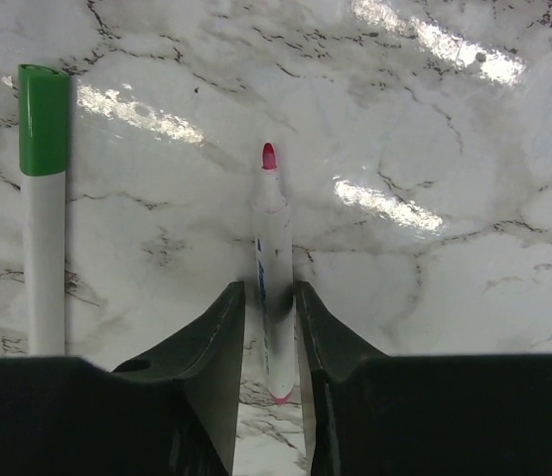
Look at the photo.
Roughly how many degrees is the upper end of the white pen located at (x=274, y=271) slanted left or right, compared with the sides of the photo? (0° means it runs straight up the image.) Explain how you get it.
Ends: upper (x=267, y=144); lower (x=282, y=404)
Result: Left by 3°.

